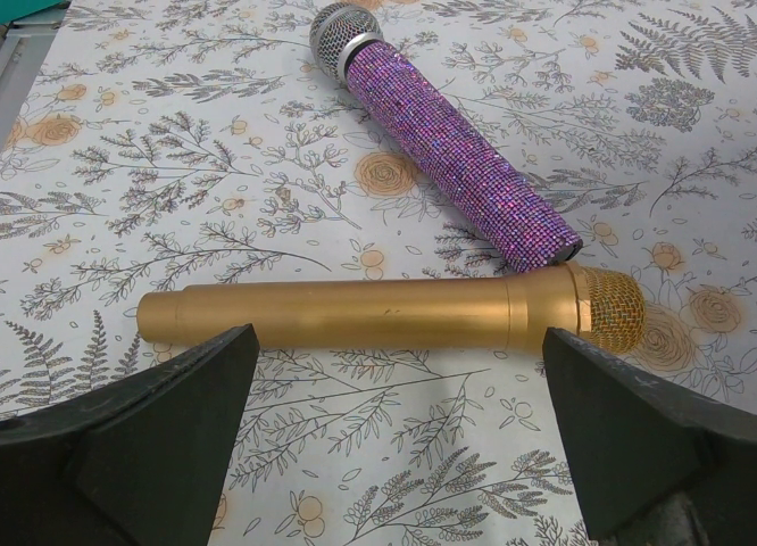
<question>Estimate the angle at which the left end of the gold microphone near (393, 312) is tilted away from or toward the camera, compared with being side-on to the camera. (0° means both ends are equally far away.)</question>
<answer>6° away</answer>
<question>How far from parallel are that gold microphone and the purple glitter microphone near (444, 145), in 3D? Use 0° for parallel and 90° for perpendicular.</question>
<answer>56°</answer>
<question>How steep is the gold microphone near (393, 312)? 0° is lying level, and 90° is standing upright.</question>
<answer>5°</answer>
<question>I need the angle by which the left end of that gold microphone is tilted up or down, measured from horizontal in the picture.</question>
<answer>1° down</answer>
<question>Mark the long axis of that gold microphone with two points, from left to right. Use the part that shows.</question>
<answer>(136, 318) and (644, 306)</answer>
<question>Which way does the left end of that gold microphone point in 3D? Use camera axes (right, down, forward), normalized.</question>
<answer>(-0.99, 0.03, 0.11)</answer>
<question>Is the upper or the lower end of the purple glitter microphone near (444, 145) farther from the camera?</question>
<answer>upper</answer>
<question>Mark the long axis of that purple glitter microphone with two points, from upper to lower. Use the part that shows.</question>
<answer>(318, 13) and (560, 267)</answer>
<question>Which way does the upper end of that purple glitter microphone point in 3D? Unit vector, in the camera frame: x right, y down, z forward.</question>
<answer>(-0.54, -0.73, 0.42)</answer>
